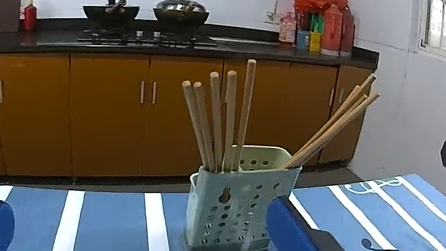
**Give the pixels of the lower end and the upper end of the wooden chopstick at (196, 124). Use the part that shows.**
(206, 168) and (186, 80)

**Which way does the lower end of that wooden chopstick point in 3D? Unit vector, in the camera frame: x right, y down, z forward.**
(0.11, 0.73, 0.68)

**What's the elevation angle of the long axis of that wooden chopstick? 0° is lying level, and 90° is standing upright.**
62°

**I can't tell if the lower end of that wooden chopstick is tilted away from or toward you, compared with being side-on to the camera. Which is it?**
away from me

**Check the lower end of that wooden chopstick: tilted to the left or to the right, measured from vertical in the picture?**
to the right

